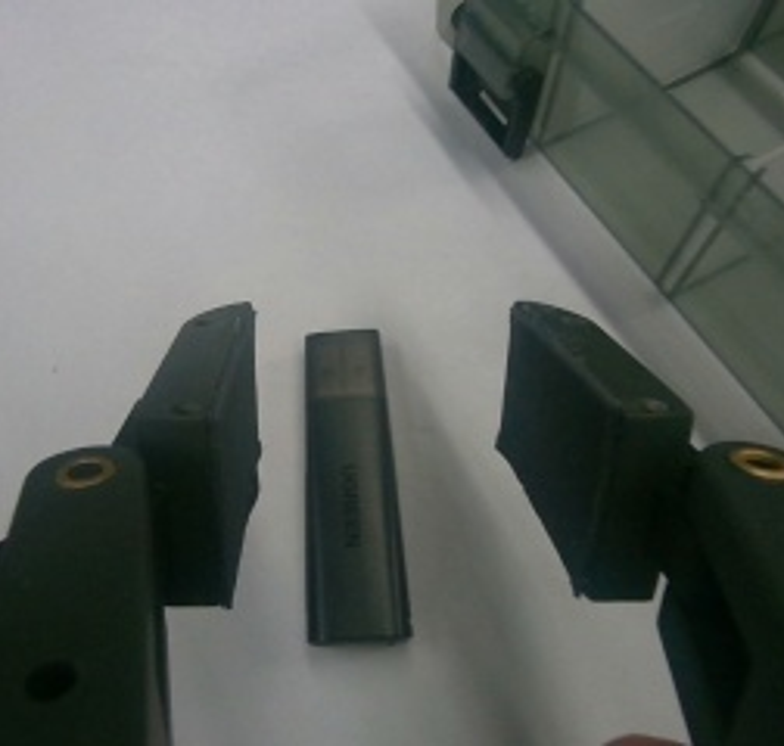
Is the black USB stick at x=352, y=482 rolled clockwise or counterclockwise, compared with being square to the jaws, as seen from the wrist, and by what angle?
CCW by 3°
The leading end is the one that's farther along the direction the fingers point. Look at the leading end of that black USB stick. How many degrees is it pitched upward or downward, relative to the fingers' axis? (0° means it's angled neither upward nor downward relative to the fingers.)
Up by 47°
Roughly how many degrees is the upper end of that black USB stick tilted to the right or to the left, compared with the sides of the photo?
Left by 3°
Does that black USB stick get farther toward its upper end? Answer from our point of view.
Yep
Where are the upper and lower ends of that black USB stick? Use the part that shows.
x=345, y=332 and x=359, y=643
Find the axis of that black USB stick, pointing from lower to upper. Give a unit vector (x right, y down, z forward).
[-0.07, -0.90, 0.43]
